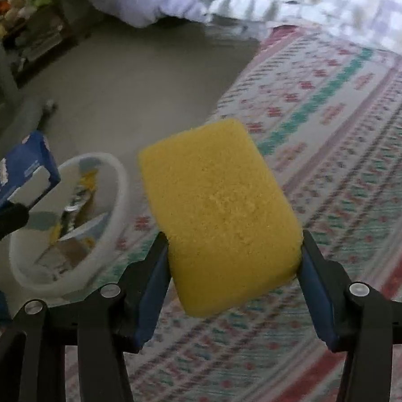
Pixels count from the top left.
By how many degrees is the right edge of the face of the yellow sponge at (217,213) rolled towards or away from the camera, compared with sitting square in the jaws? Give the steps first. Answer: Normal (right, down, forward): x=-0.18, y=-0.39, z=-0.90
Line between the fingertips: x=0.99, y=0.01, z=-0.12
Result: 4 degrees towards the camera.
